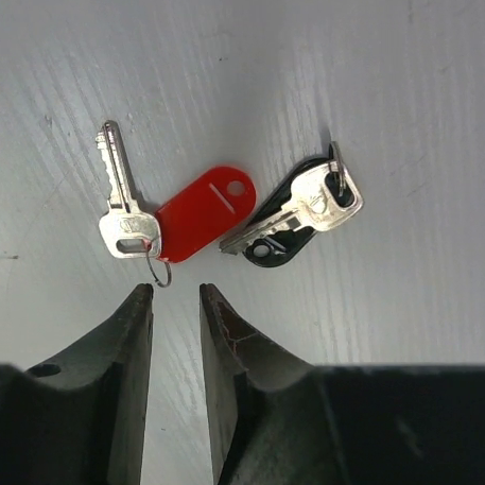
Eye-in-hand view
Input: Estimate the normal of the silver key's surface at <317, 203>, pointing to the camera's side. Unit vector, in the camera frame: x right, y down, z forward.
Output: x=0.00, y=0.46, z=-0.89
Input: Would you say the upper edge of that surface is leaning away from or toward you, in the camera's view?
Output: toward
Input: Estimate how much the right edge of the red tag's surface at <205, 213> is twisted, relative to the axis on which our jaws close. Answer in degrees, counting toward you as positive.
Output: 7
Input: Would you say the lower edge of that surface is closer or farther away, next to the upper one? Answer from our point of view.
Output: farther away
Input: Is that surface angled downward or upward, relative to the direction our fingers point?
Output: up
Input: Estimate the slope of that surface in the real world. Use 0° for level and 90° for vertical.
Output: 3 degrees
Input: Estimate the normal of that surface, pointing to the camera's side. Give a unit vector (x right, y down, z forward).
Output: x=0.01, y=0.46, z=-0.89
